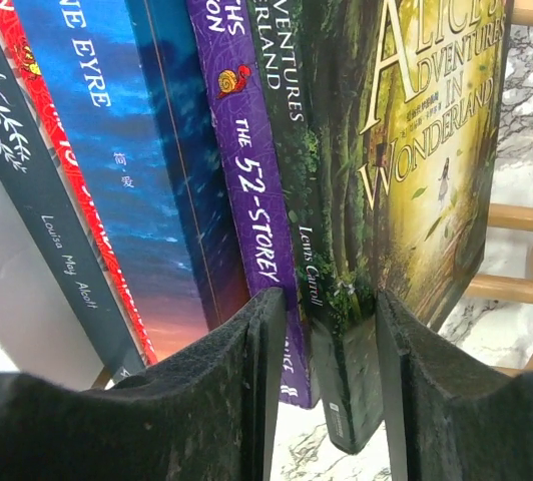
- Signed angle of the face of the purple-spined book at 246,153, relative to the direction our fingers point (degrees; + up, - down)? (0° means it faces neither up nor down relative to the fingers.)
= 13
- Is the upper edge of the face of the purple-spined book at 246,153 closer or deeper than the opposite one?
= closer
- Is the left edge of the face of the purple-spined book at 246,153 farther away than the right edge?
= yes
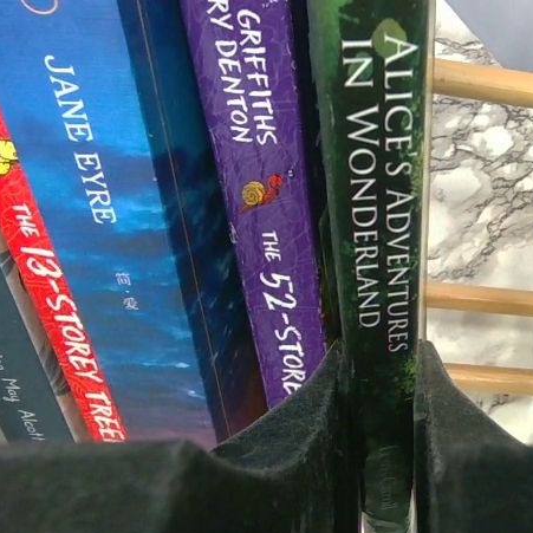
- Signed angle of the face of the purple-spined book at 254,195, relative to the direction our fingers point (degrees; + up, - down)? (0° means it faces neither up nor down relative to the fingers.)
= 16
